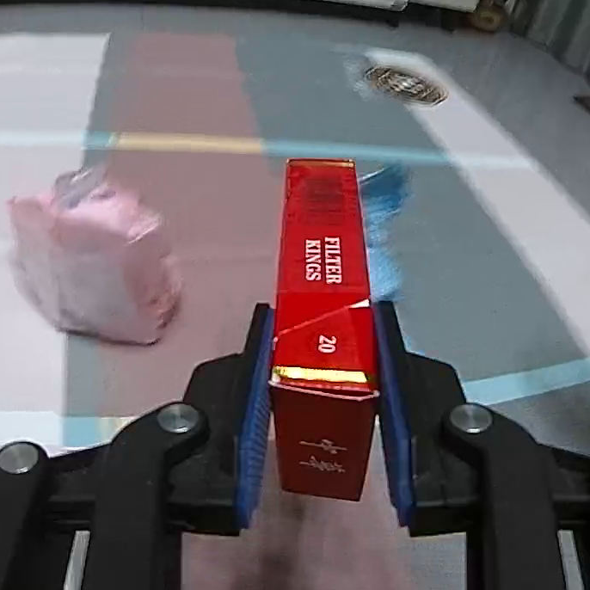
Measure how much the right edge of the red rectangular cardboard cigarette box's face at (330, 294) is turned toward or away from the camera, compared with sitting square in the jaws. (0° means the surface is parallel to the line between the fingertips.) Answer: toward by 4 degrees
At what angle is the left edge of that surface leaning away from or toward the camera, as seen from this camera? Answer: away by 3 degrees
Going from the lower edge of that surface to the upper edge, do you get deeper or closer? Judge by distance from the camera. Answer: deeper
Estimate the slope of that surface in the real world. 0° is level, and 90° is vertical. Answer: 17 degrees
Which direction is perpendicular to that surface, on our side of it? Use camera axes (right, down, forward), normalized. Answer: (-0.08, -0.72, -0.69)
